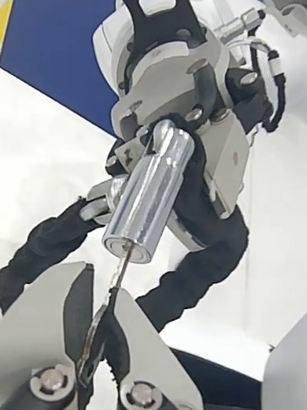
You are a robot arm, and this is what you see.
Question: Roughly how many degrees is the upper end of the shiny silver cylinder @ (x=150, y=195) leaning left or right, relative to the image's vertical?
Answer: right by 23°

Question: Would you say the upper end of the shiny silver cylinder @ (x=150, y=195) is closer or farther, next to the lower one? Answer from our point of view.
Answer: farther

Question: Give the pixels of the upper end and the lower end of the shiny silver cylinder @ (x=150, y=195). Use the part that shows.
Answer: (x=180, y=125) and (x=122, y=259)

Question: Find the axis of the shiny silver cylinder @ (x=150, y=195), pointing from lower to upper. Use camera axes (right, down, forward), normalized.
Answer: x=0.33, y=-0.78, z=0.53

